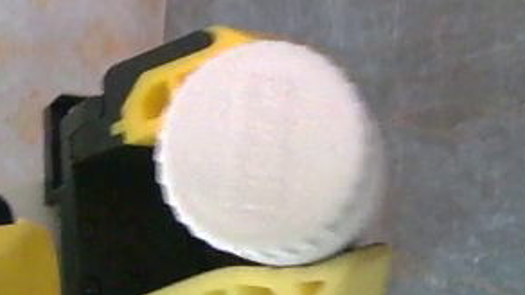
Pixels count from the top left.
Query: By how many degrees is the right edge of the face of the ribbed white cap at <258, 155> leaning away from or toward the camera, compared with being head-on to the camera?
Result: Toward by 11°.
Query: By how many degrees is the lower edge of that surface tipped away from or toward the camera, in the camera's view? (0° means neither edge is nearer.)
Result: Toward by 5°.
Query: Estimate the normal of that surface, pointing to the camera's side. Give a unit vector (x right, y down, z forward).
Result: (-0.18, -0.10, -0.98)
